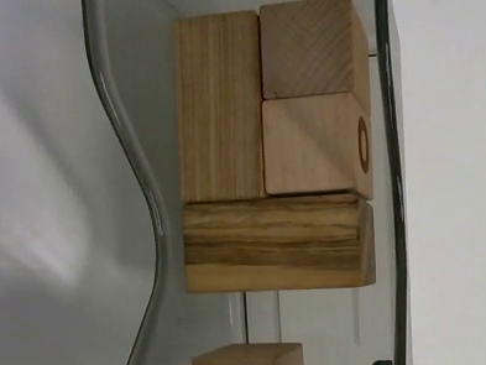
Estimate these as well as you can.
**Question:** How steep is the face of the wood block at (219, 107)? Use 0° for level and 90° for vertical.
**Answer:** 53°

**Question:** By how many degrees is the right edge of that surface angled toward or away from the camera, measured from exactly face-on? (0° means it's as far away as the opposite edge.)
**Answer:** 30° toward the camera

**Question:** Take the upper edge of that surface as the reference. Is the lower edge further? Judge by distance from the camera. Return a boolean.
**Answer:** False

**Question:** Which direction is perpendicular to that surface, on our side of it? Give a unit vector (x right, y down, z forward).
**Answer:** [-0.46, -0.16, -0.88]

